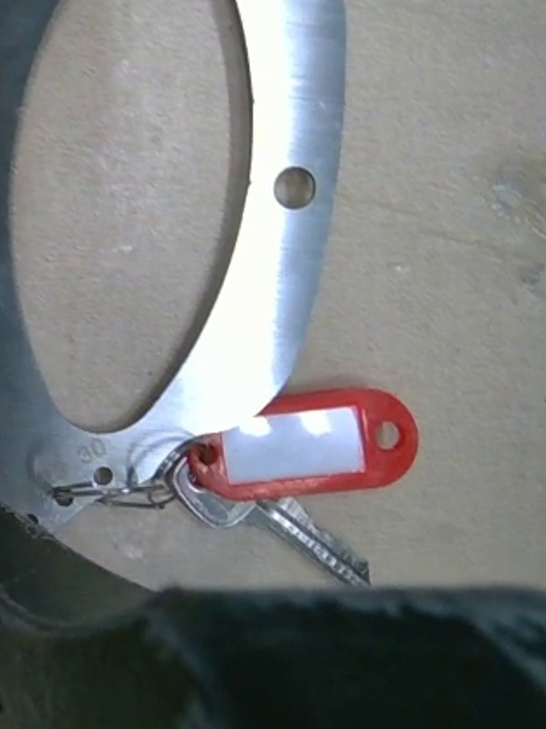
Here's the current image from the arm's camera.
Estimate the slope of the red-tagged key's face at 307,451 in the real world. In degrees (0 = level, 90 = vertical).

7°

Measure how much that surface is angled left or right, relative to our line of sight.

27° right

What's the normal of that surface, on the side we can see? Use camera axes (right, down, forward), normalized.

x=0.42, y=0.03, z=-0.91

